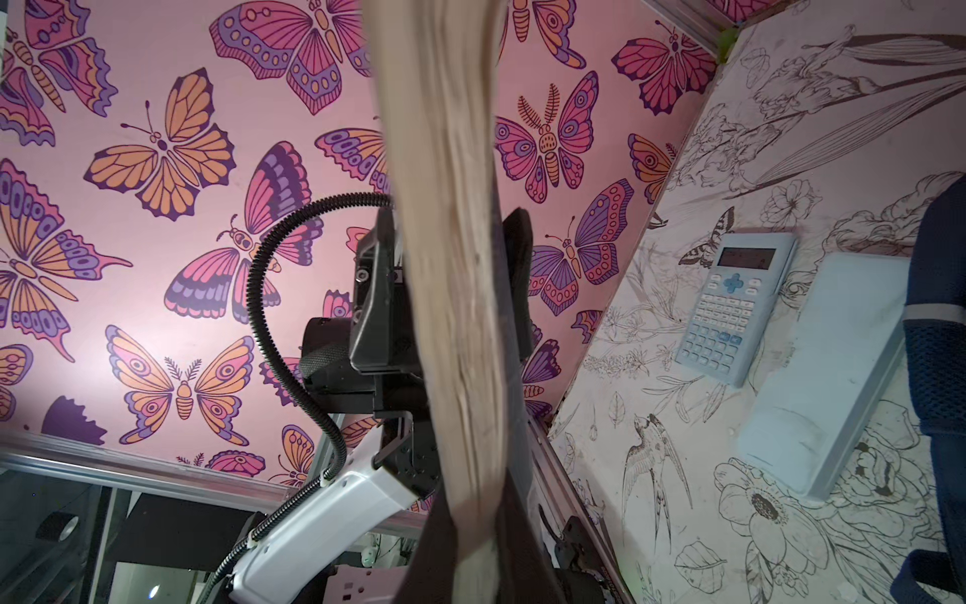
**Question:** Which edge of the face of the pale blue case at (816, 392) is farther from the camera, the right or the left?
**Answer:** the left edge

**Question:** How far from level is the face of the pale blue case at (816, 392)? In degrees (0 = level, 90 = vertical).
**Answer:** 2°

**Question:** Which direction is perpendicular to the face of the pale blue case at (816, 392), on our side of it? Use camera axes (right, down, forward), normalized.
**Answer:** [-0.89, -0.33, -0.33]

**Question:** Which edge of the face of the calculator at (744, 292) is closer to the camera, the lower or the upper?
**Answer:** the lower edge

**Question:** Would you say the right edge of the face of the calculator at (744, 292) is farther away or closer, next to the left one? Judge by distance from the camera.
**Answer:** closer

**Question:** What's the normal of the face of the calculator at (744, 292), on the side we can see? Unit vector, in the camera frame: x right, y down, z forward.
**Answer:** [-0.89, -0.32, -0.33]

